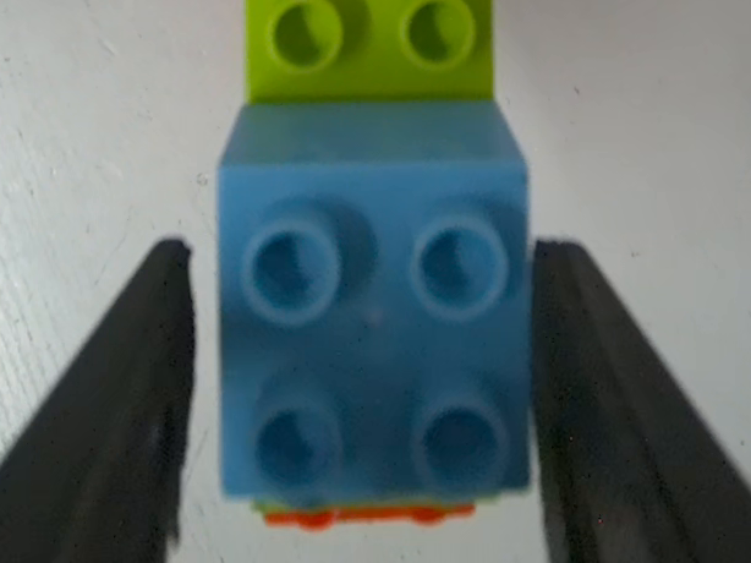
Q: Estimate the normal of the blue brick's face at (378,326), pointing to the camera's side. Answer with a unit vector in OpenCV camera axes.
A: [0.11, 0.43, -0.90]
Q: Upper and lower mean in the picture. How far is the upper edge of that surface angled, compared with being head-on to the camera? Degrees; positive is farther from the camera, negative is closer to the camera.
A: -28
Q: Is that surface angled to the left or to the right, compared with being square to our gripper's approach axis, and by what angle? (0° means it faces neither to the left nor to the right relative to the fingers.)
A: right by 6 degrees
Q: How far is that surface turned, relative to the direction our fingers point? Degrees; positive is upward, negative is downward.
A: 28
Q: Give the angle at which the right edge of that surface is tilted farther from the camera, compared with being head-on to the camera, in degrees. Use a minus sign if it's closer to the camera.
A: 7
